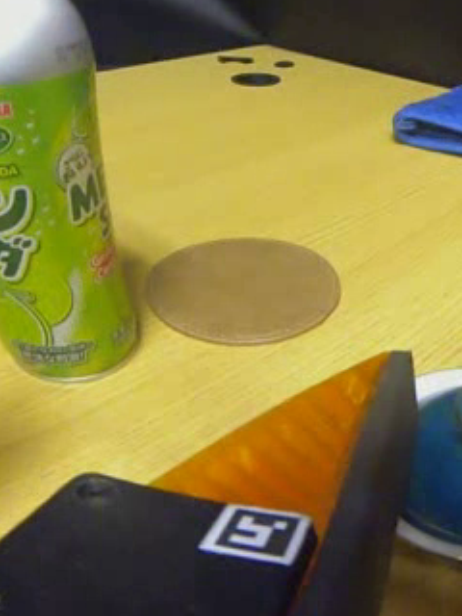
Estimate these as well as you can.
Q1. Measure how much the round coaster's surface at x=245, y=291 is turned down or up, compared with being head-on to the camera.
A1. Up by 55 degrees.

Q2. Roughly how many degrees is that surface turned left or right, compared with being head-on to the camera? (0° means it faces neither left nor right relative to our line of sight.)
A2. Left by 5 degrees.

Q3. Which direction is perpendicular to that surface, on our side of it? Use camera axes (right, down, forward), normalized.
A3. x=-0.07, y=-0.80, z=-0.60

